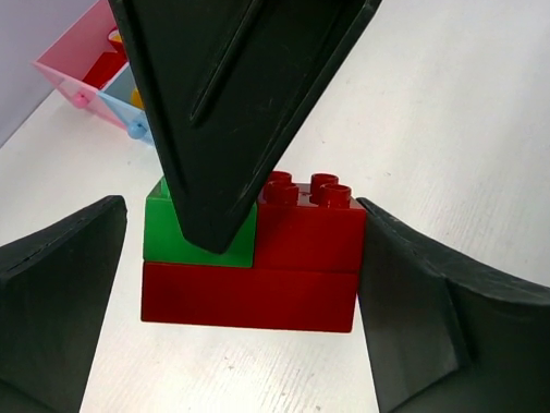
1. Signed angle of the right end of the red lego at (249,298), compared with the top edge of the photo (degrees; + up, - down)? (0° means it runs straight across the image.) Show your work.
Ends: right (358,304); left (140,291)
Result: -4
